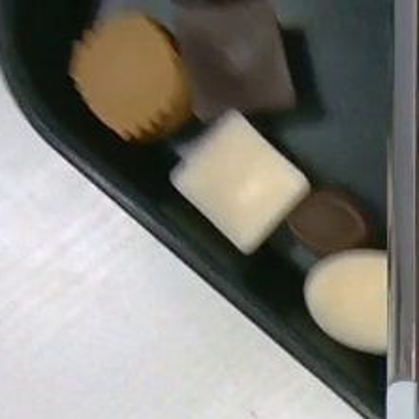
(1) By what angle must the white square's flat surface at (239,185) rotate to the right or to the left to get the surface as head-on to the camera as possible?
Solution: turn it 19° right
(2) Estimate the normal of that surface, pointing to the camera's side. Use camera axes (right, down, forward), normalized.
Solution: (-0.35, -0.02, -0.94)
